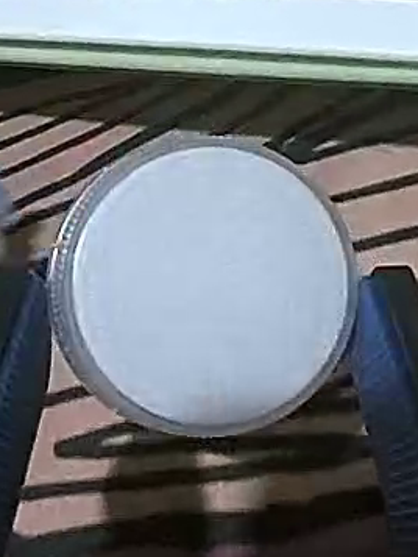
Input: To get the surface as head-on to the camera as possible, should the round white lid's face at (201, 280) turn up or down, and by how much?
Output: Turn it 19° down.
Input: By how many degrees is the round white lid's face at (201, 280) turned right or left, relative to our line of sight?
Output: 5° right.
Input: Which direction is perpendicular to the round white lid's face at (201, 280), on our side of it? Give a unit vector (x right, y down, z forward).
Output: x=0.09, y=-0.32, z=-0.94
